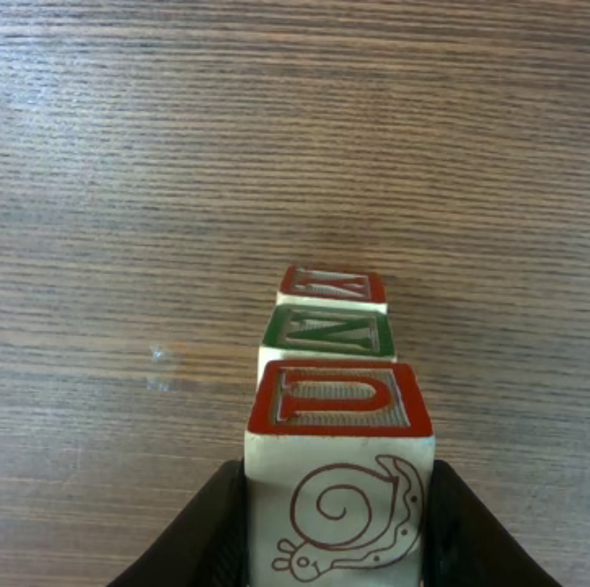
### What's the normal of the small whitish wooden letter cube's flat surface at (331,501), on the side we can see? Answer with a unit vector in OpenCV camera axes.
x=-0.05, y=0.25, z=-0.97

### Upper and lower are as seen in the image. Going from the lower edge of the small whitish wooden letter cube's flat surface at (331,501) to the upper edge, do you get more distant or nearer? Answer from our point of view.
nearer

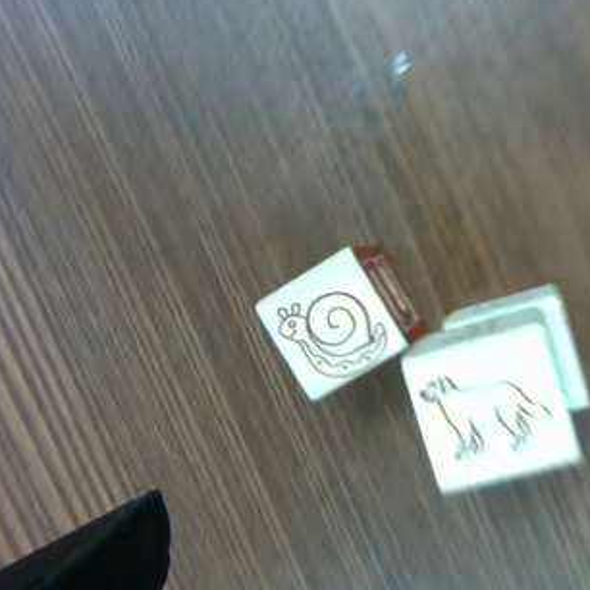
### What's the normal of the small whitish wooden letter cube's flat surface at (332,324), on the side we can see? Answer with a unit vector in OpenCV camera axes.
x=-0.35, y=0.12, z=-0.93

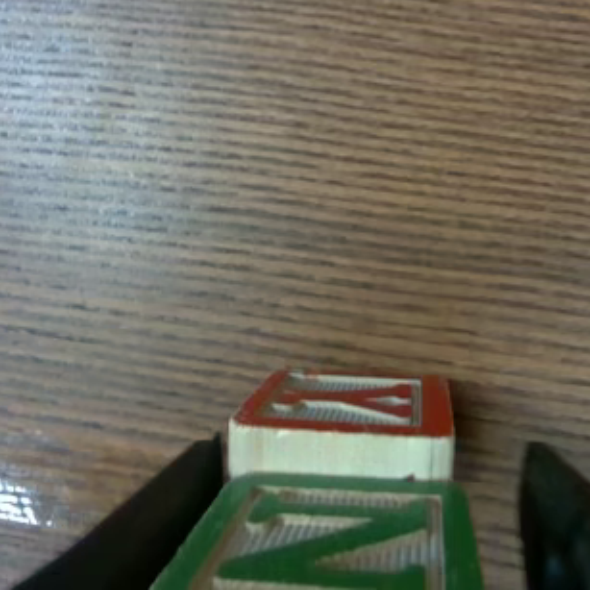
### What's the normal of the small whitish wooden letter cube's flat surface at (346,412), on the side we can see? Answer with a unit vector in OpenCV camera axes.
x=0.04, y=-0.99, z=-0.17

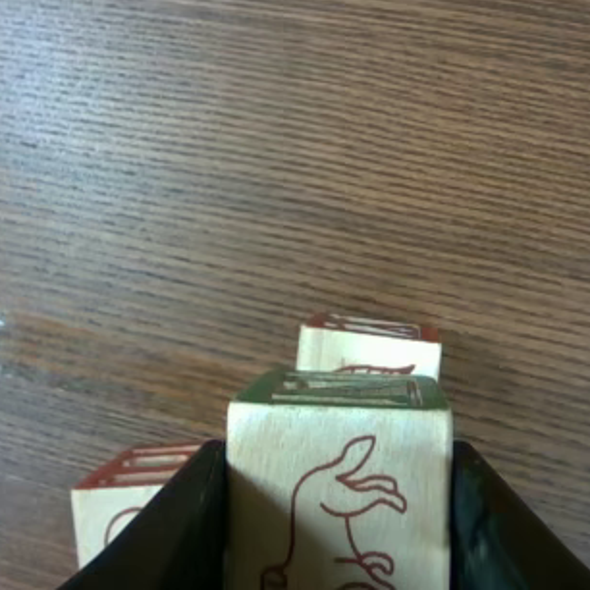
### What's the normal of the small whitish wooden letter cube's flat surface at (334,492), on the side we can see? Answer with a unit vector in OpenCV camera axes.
x=-0.17, y=0.01, z=-0.99

